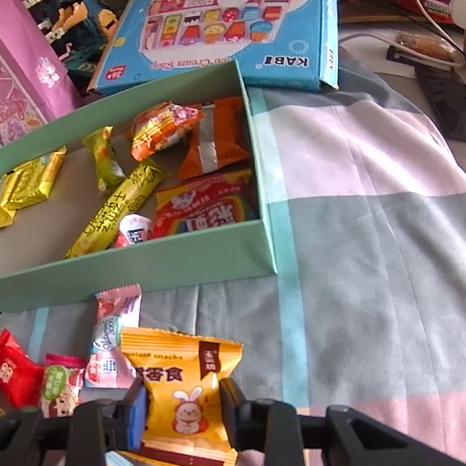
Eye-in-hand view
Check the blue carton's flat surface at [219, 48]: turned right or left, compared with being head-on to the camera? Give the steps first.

Normal (right, down, forward): x=-0.25, y=-0.22, z=-0.94
Result: Left.

